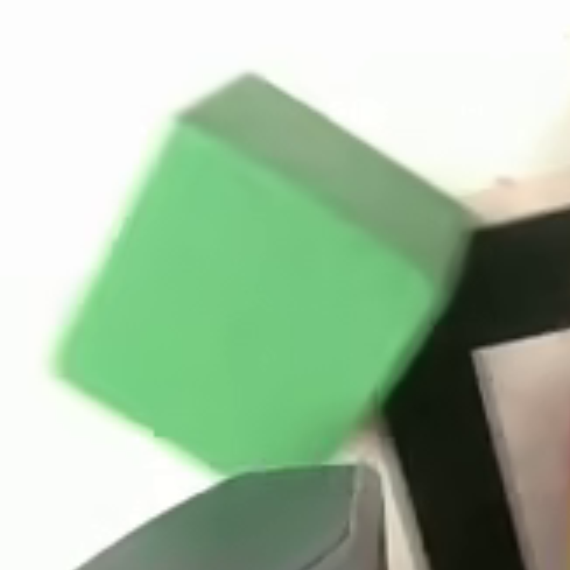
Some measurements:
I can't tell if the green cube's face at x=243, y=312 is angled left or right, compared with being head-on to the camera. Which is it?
Left
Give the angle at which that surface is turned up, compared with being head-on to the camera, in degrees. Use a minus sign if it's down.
-16
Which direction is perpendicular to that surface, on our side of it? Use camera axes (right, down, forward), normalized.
(-0.16, 0.26, -0.95)
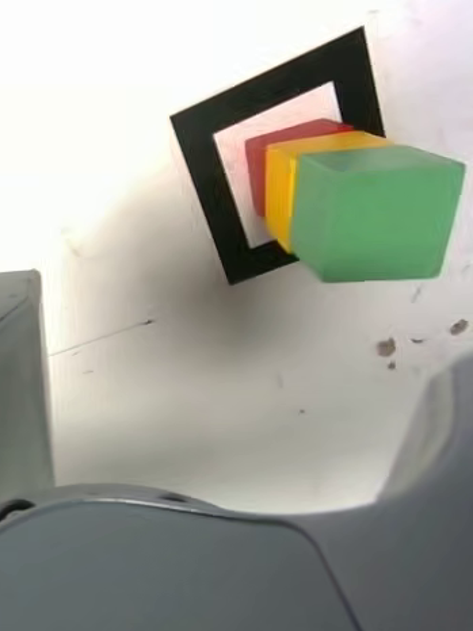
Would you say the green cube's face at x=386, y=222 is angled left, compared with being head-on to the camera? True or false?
False
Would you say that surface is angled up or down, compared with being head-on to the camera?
Down
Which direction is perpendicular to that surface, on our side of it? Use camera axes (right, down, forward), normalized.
(0.08, 0.52, -0.85)
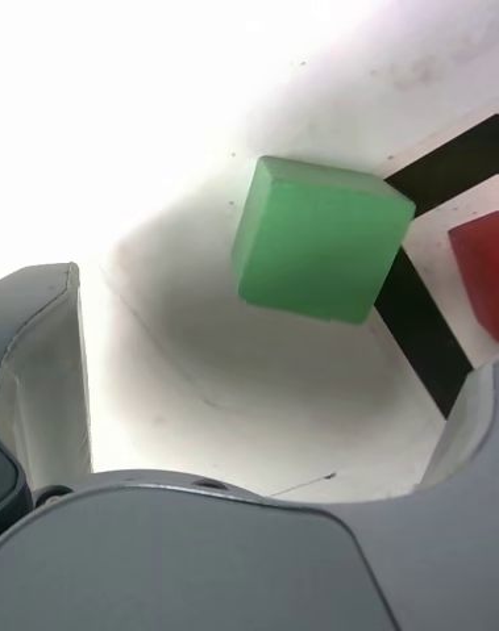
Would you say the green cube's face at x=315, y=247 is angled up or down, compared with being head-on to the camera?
Down
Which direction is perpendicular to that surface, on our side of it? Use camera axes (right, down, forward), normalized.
(0.09, 0.43, -0.90)
